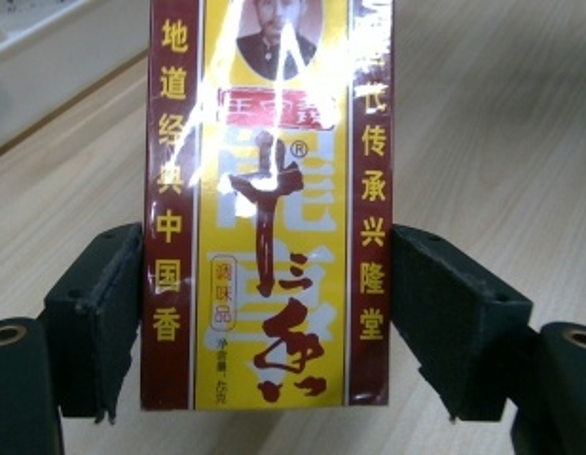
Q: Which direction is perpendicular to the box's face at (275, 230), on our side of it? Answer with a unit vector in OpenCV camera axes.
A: (0.24, -0.08, -0.97)
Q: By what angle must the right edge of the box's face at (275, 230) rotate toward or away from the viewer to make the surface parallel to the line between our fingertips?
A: turn it toward the viewer by 5 deg
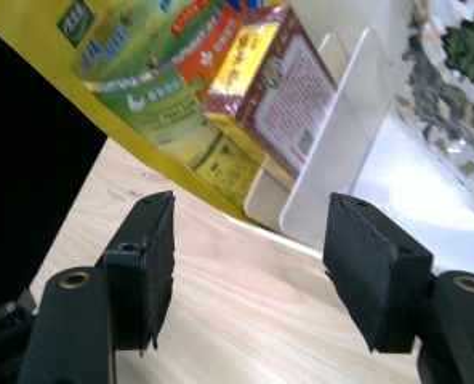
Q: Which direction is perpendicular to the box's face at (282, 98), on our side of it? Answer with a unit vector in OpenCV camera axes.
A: (0.71, 0.24, -0.66)
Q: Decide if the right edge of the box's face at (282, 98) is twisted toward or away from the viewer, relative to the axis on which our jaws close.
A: away
